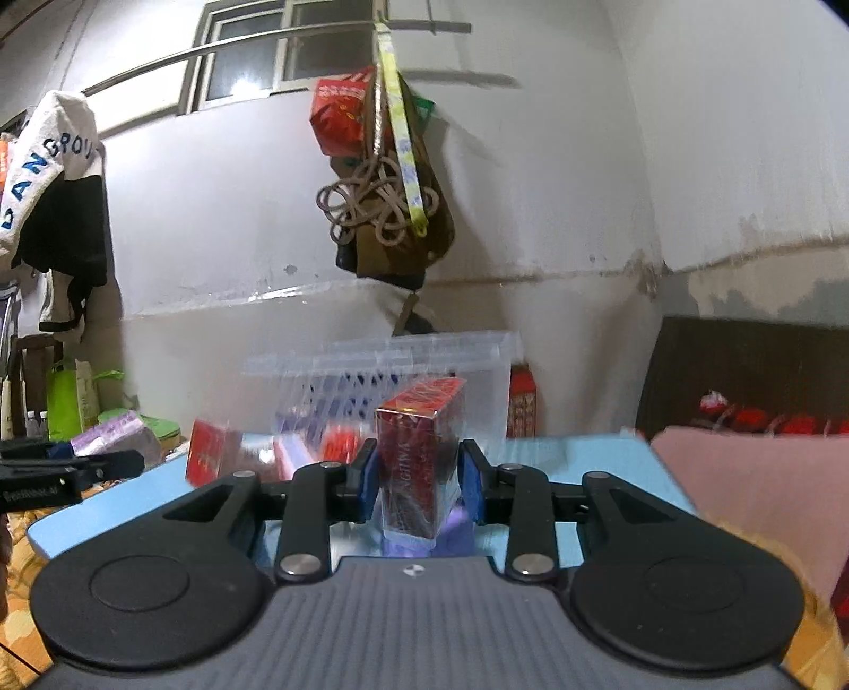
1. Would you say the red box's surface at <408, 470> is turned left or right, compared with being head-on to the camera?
left
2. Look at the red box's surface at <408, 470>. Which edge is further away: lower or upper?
lower
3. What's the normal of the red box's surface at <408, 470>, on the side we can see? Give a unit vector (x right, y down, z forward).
(-0.29, 0.16, -0.94)
